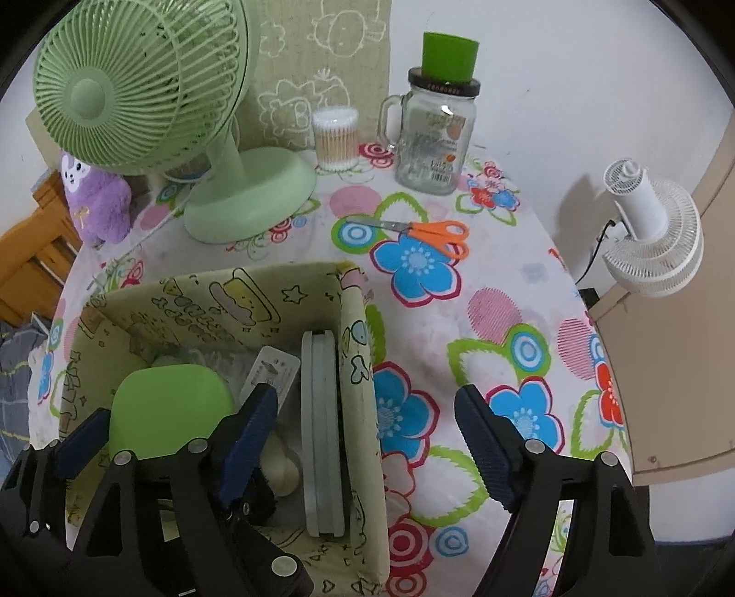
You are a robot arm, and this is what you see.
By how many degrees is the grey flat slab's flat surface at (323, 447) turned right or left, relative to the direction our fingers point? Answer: 1 degree left
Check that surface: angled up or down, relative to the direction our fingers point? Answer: up
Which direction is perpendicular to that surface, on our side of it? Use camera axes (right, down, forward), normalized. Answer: [0.00, -0.53, -0.85]
